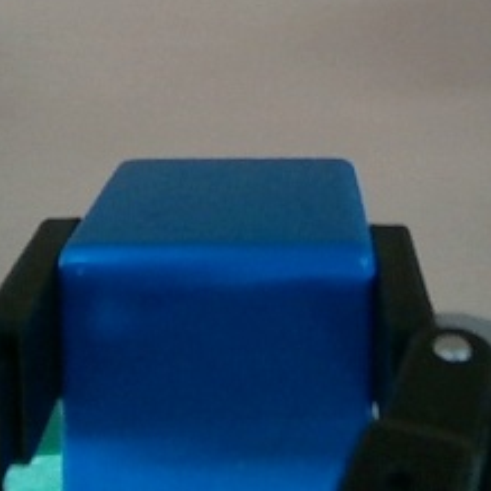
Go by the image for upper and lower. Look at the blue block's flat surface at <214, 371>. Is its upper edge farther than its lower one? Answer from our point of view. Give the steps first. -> Normal (right, down, forward): [-0.05, 0.33, -0.94]
Result: No
